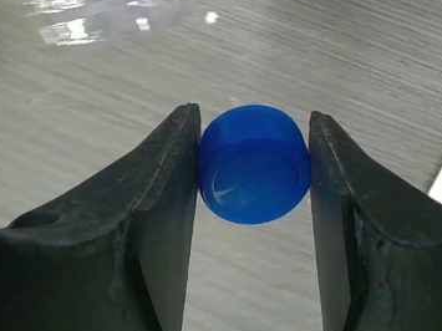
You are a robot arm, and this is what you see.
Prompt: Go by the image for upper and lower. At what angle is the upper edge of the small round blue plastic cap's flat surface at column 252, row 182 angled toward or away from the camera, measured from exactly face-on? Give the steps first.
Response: Normal (right, down, forward): [0.02, 0.45, -0.89]
Result: 29° toward.

